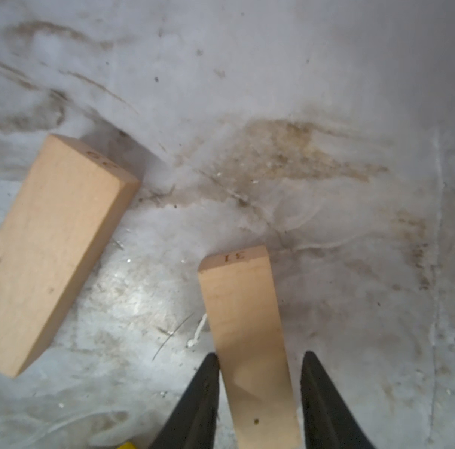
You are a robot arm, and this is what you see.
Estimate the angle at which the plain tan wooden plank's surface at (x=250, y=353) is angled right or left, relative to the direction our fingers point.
Right by 3 degrees
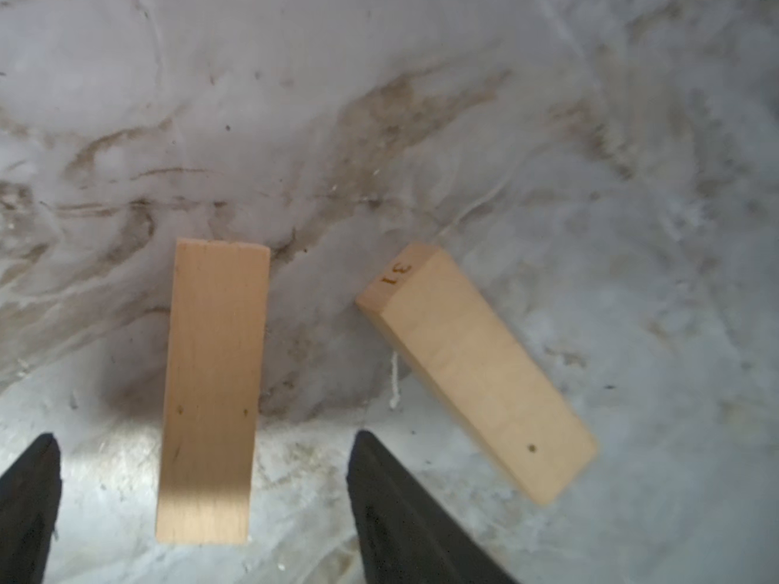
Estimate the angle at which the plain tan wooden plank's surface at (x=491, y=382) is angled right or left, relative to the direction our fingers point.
Right by 5 degrees
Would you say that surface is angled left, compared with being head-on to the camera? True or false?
False
